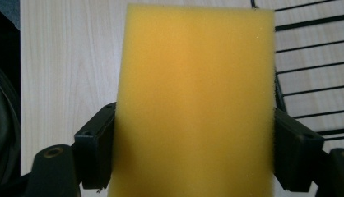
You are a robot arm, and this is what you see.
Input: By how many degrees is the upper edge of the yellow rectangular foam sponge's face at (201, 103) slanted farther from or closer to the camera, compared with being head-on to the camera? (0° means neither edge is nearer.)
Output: 3 degrees farther
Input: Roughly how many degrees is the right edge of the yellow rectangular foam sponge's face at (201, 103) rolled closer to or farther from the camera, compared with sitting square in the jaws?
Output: 2 degrees closer
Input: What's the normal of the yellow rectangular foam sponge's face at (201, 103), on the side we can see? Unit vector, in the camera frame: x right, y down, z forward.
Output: x=-0.02, y=-0.08, z=-1.00
